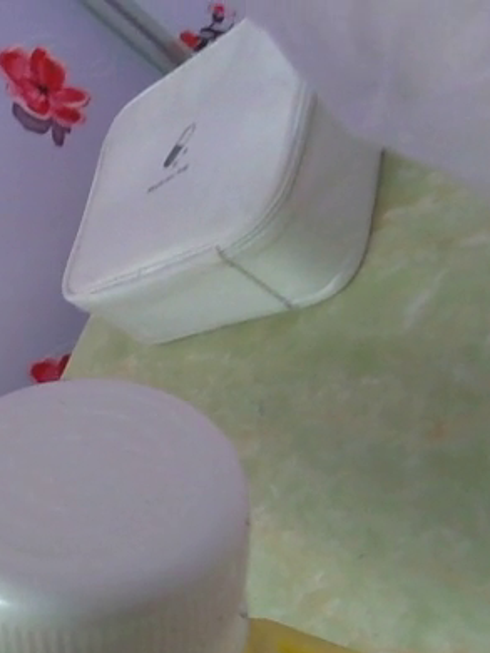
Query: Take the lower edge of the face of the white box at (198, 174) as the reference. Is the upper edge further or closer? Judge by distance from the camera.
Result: further
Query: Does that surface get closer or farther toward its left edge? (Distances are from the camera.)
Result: farther
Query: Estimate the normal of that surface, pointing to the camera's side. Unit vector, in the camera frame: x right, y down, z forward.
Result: x=-0.64, y=-0.43, z=-0.63
